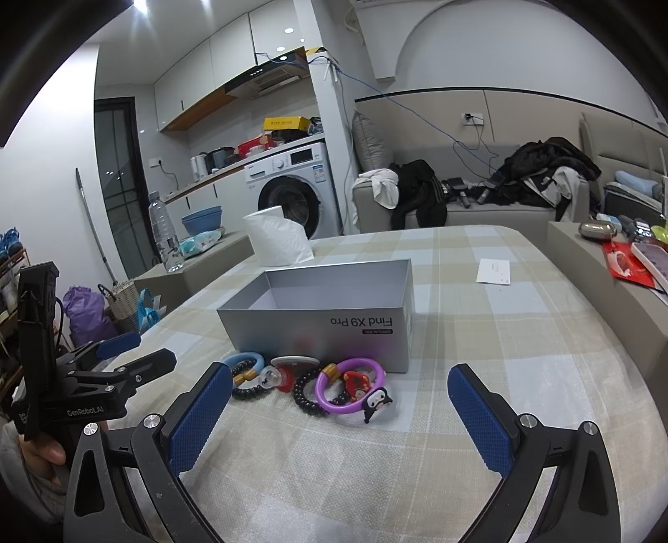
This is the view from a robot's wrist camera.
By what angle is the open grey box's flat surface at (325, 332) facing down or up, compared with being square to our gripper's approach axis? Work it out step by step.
Normal (right, down, forward): (-0.33, 0.40, -0.86)
Fingers: (0.03, -0.18, 0.98)
Result: 14 degrees down.

